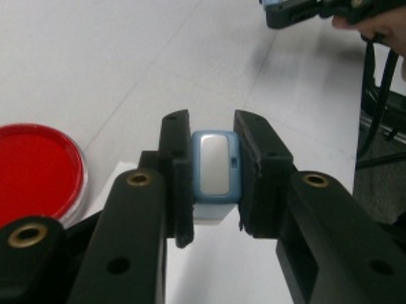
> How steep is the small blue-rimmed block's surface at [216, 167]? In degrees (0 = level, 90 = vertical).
20°
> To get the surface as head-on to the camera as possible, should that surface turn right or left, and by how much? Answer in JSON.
{"turn": "left", "degrees": 9}
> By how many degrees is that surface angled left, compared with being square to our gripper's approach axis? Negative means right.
-4
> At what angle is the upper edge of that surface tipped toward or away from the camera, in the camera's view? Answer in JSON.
{"direction": "away", "degrees": 11}
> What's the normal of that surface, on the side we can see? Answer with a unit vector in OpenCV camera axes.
[0.10, -0.25, -0.96]
